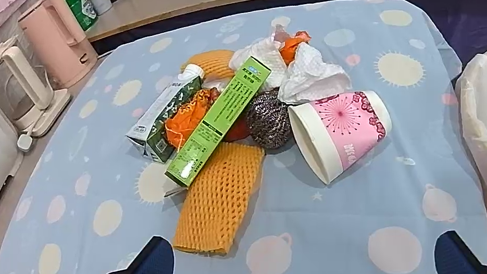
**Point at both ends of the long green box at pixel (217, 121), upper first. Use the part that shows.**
(261, 62) and (175, 182)

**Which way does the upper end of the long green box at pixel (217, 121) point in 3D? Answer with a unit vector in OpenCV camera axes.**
(0.57, -0.81, 0.13)

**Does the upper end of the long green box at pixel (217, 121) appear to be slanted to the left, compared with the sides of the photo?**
No.

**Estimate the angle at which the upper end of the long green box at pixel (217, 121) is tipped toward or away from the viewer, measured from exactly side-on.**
7 deg away.

